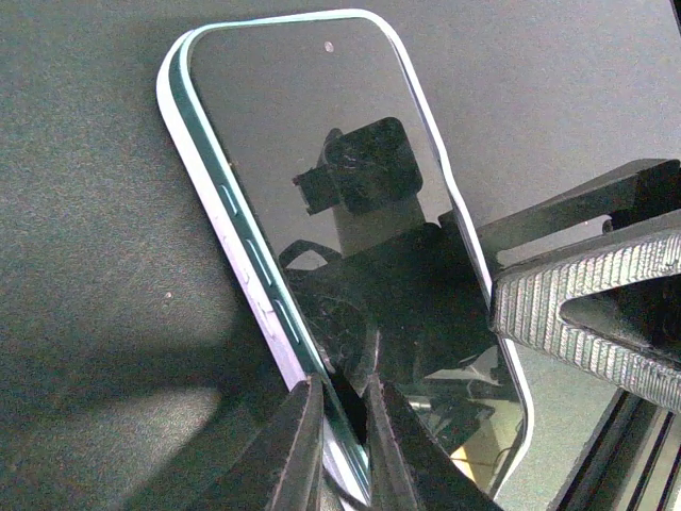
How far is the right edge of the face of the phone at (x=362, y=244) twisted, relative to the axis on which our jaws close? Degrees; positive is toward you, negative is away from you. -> -39
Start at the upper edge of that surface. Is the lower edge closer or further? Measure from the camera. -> closer
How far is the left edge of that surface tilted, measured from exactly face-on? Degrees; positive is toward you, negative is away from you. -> 41
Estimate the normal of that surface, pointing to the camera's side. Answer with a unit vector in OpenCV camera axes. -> (0.61, -0.15, -0.78)
